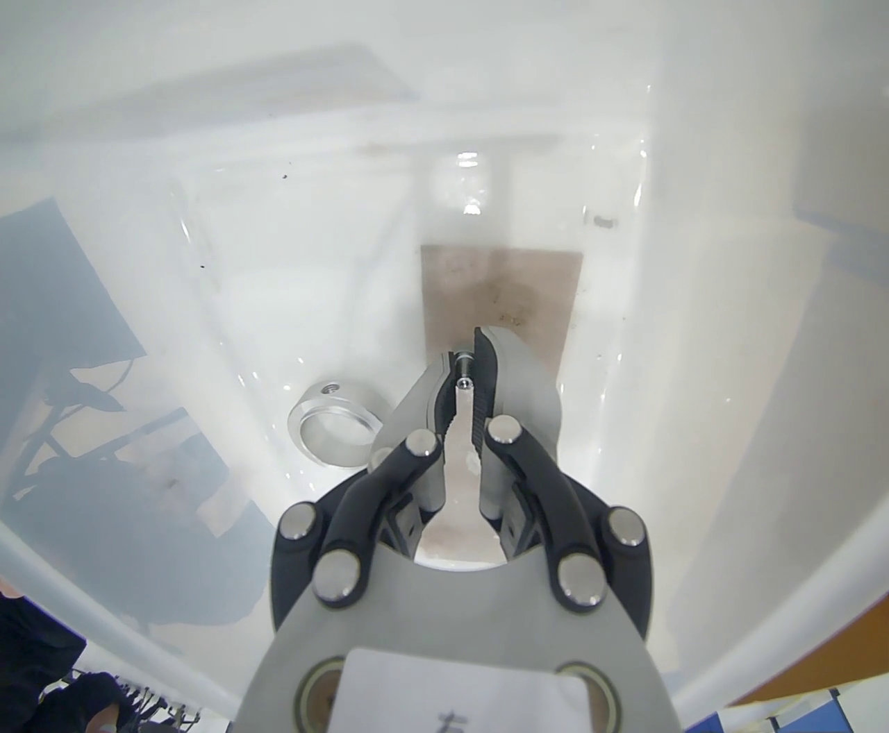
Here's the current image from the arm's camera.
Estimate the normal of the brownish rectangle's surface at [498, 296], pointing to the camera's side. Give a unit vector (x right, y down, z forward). [-0.05, 0.55, -0.83]
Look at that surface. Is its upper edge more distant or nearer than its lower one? nearer
